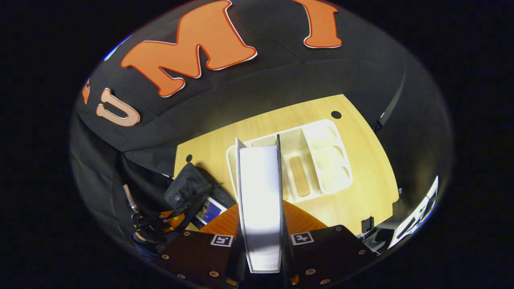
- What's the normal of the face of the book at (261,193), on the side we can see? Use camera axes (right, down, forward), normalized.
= x=-0.05, y=-0.24, z=-0.97
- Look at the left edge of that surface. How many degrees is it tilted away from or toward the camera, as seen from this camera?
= 1° away
